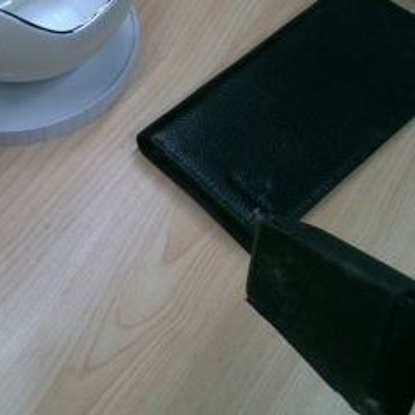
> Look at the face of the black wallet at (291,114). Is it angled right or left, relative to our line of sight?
Right
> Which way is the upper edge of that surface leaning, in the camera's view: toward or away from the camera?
Away
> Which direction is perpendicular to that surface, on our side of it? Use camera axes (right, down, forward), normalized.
(0.31, -0.38, -0.87)
